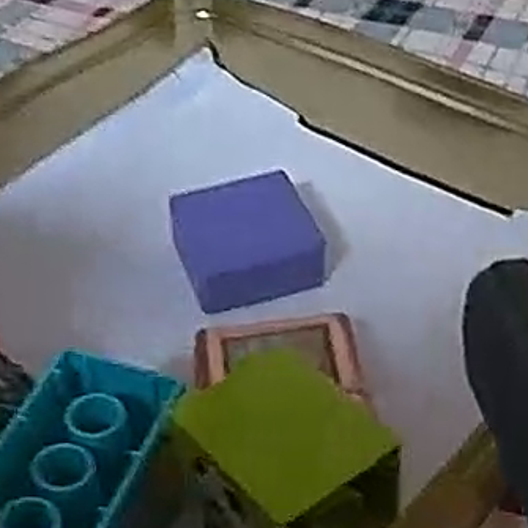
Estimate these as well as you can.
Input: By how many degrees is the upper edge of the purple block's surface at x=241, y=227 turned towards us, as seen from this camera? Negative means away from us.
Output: -45
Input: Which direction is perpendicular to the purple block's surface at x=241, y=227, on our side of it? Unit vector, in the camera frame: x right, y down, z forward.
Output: (-0.07, -0.68, -0.73)
